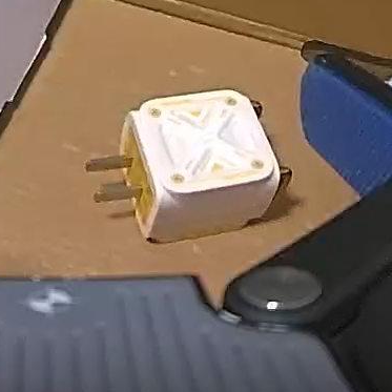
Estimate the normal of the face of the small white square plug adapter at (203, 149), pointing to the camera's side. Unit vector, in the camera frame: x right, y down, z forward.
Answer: (0.18, -0.51, -0.84)
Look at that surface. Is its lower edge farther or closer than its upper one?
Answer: closer
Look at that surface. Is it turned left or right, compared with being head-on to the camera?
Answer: right
